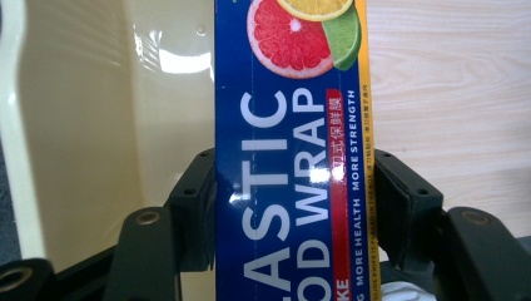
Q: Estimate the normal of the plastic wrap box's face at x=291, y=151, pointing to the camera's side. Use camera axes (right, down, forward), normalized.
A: [0.06, -0.10, -0.99]
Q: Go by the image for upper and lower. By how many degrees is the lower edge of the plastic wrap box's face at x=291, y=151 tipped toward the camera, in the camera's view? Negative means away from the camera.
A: 6
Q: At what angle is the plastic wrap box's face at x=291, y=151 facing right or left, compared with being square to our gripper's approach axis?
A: 4° right
